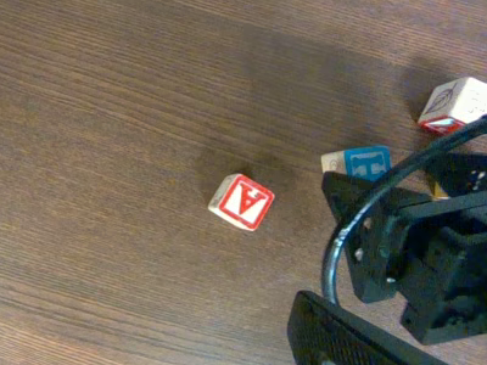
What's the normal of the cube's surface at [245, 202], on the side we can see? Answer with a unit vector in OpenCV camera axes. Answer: x=0.28, y=-0.04, z=-0.96
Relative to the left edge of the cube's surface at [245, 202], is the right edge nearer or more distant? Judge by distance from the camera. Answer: More distant.
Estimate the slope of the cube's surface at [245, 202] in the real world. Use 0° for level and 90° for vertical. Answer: 1 degree.
